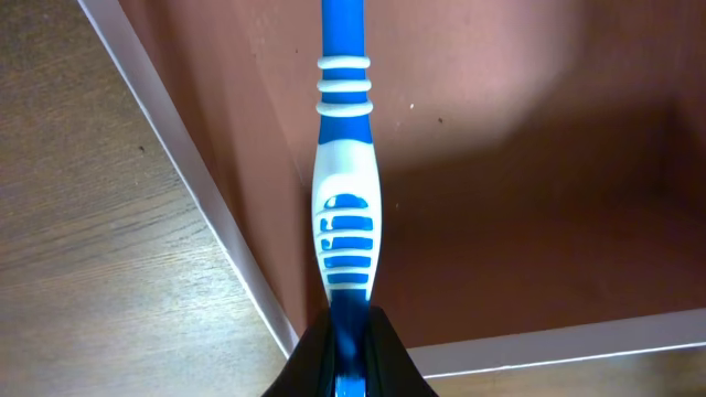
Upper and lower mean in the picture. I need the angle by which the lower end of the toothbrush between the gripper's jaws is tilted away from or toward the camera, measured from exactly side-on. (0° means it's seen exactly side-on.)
Away by 13°
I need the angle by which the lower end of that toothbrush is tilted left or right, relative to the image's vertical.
Right by 2°
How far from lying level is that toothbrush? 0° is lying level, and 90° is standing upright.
21°
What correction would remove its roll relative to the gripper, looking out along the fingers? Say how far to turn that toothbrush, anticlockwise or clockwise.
Turn it clockwise by 2°
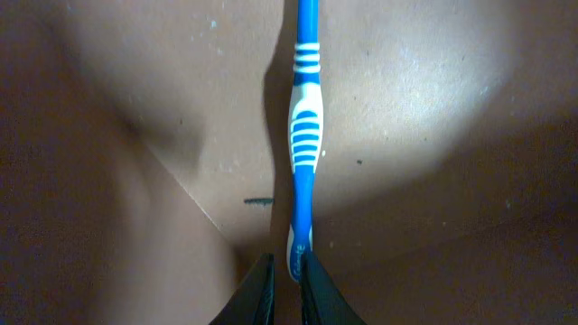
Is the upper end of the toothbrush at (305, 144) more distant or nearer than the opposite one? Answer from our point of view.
Nearer
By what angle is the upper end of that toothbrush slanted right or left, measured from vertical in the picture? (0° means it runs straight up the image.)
Right by 1°
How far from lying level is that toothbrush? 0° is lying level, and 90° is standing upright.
9°
